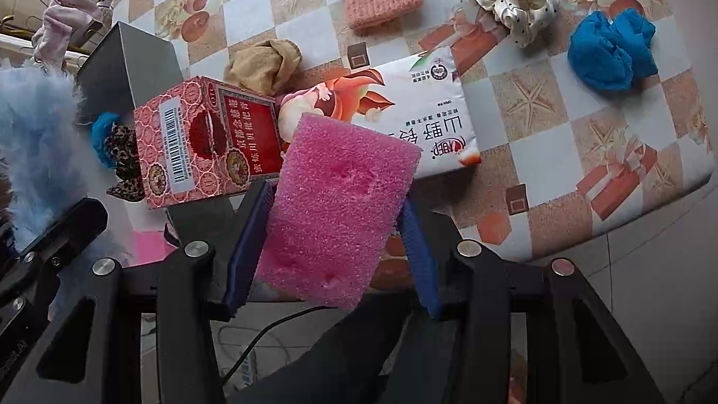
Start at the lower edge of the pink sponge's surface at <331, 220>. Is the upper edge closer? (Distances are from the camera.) yes
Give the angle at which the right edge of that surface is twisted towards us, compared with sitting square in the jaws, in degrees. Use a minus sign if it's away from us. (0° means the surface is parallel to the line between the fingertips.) 7
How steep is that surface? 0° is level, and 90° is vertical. 13 degrees
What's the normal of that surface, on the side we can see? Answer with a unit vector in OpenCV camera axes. (-0.04, 0.26, -0.96)
